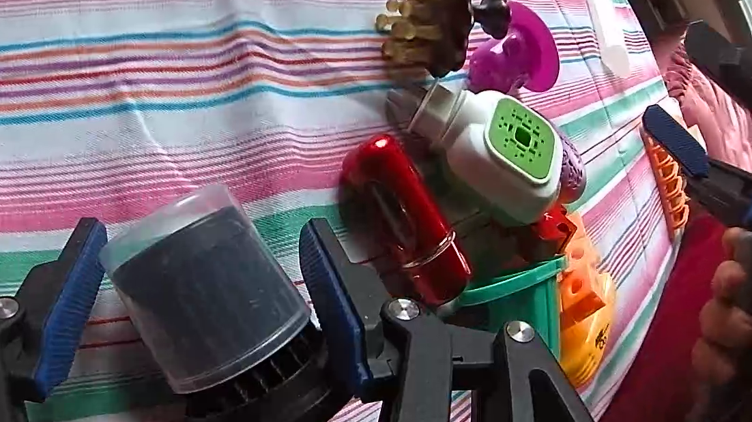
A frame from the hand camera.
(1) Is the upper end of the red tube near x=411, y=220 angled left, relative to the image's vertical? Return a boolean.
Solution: True
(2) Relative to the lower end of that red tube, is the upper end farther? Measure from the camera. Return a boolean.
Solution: False
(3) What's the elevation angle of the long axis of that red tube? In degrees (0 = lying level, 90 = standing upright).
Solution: 5 deg
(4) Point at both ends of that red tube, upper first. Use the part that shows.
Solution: x=362, y=144 and x=455, y=297
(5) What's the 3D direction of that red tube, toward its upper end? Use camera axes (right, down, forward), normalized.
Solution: x=-0.54, y=-0.83, z=-0.10
